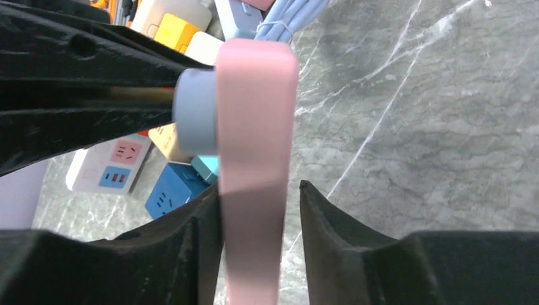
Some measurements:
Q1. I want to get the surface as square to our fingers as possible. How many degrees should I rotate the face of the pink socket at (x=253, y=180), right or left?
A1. turn it left by 1°

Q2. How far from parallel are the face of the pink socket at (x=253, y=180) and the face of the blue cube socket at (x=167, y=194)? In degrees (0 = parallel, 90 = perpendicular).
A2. 48°

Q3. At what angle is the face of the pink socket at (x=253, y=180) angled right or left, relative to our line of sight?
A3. left by 4°

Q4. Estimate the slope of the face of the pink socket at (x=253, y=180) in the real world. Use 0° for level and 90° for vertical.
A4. 48°

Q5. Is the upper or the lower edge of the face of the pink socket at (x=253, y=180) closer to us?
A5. upper

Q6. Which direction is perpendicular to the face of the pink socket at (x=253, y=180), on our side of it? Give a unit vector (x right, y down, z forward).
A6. x=0.00, y=0.45, z=-0.89

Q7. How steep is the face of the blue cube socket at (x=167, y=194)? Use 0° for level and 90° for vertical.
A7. 2°

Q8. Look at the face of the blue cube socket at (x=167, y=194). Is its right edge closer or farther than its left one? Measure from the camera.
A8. closer

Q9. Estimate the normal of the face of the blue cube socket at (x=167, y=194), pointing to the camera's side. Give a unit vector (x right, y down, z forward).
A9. x=-0.53, y=-0.16, z=-0.83

